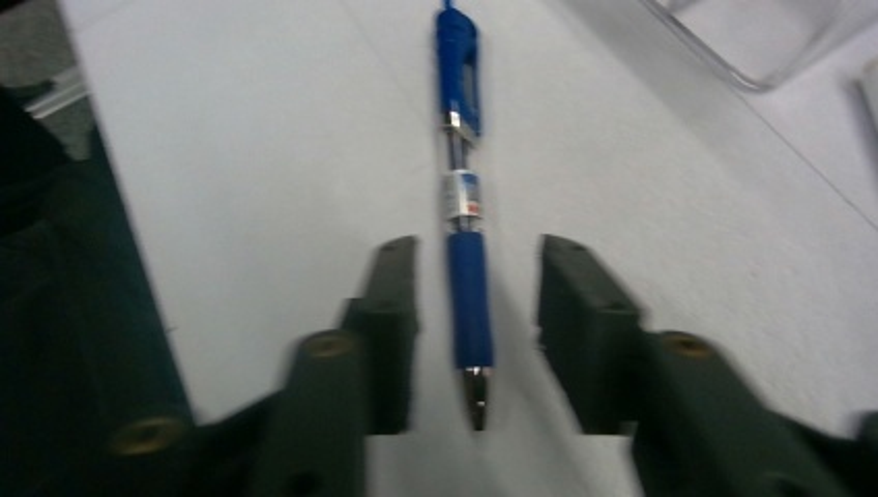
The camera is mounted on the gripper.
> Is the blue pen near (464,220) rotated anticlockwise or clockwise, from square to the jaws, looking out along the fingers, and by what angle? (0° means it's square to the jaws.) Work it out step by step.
Ends: upper (452,0); lower (476,429)
Axis, lower to upper (right, down, forward): x=-0.03, y=-0.94, z=0.33
Fingers: x=-0.01, y=-0.31, z=0.95
Result: Anticlockwise by 2°.
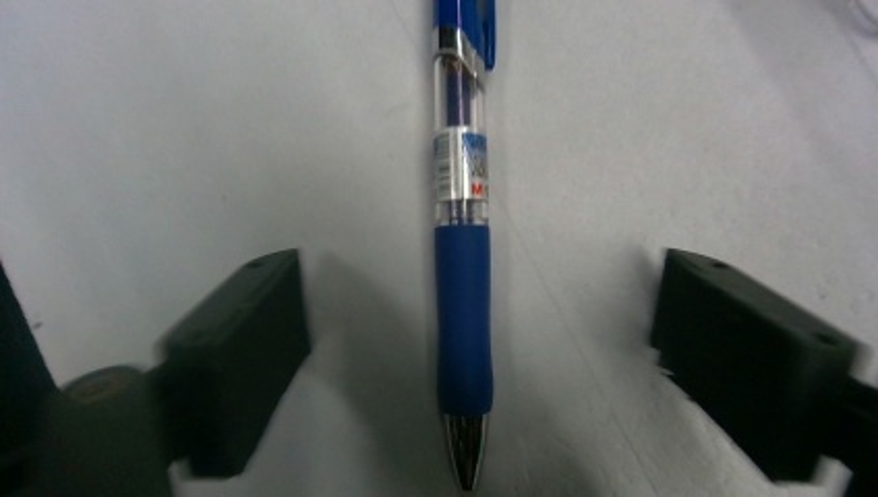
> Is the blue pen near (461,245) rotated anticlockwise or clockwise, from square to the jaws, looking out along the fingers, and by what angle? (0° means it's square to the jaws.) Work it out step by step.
Ends: upper (459,0); lower (464,489)
Axis, lower to upper (right, down, forward): x=-0.01, y=-1.00, z=0.08
Fingers: x=-0.01, y=-0.31, z=0.95
Result: Anticlockwise by 1°.
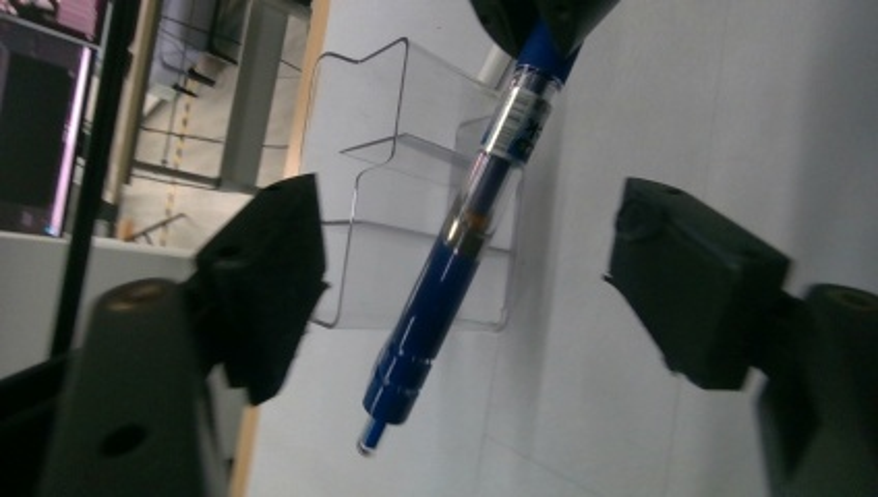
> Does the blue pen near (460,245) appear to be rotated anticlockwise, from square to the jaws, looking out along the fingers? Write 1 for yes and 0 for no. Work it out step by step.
Ends: upper (560,32); lower (362,454)
Axis, lower to upper (right, down, forward): x=0.42, y=-0.90, z=-0.06
Fingers: x=0.00, y=-0.30, z=0.95
Result: 0
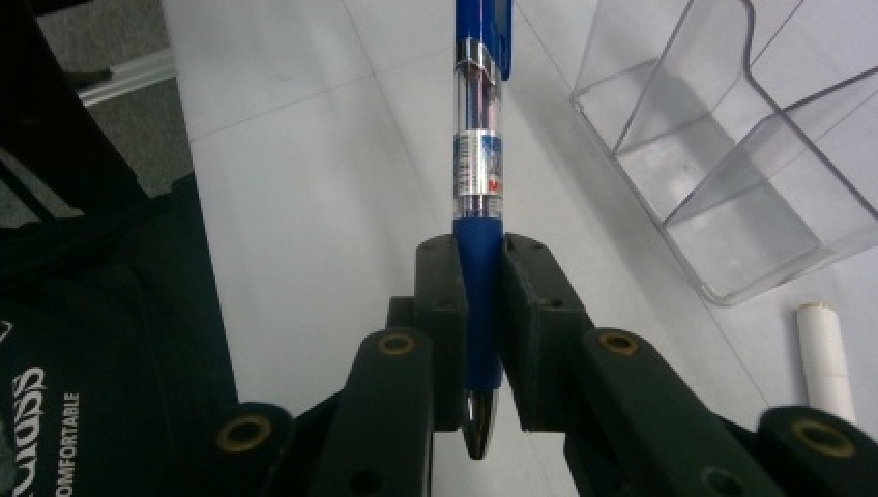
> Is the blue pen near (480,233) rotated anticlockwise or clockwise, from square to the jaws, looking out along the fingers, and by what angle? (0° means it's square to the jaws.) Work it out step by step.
Ends: upper (478,0); lower (481,459)
Axis, lower to upper (right, down, forward): x=-0.01, y=-1.00, z=-0.04
Fingers: x=-0.01, y=-0.31, z=0.95
Result: Anticlockwise by 1°.
